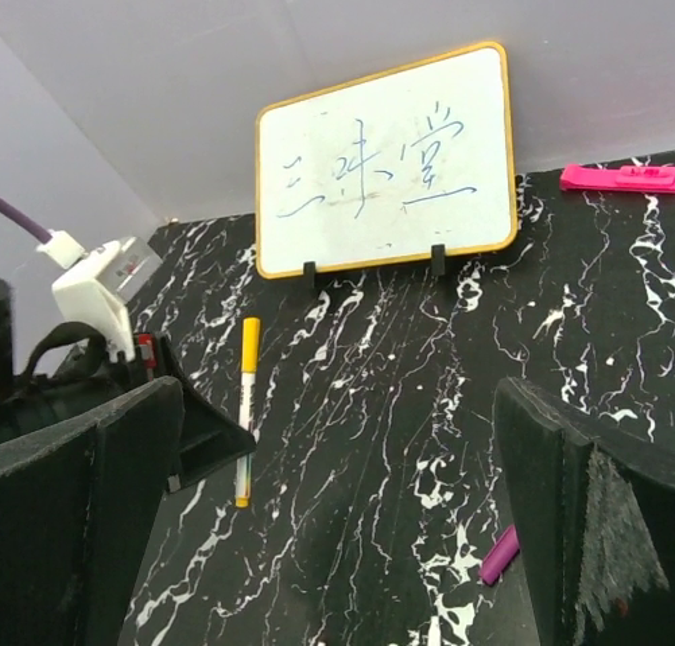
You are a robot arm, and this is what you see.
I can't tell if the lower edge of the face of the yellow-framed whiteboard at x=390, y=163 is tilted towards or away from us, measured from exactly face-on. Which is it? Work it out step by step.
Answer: Normal (right, down, forward): (-0.47, -0.11, -0.87)
Result: Towards us
